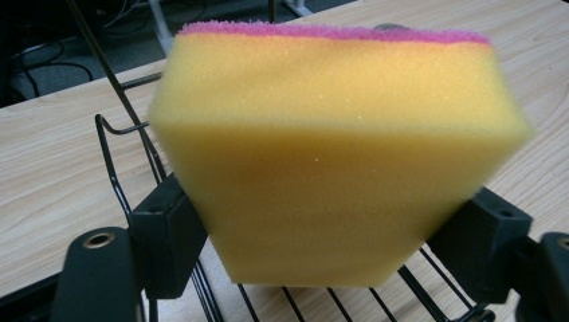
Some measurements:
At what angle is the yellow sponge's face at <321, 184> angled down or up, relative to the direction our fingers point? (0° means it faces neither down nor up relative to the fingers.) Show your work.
Normal (right, down, forward): [-0.04, 0.80, -0.60]
Fingers: [0.00, -0.30, 0.95]
Result: 36 deg down
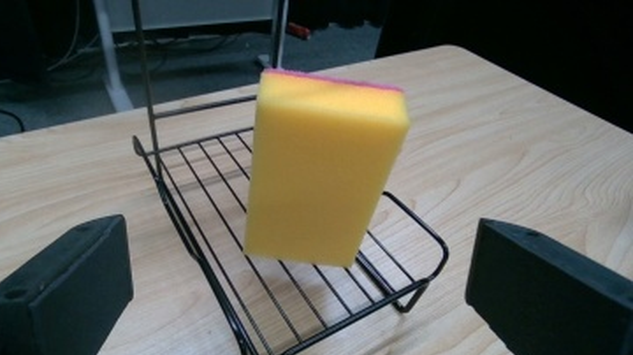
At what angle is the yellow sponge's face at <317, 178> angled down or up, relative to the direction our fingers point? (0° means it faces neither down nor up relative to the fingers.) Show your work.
Normal (right, down, forward): [0.03, 0.64, -0.77]
Fingers: [-0.14, -0.22, 0.97]
Result: 27 deg down
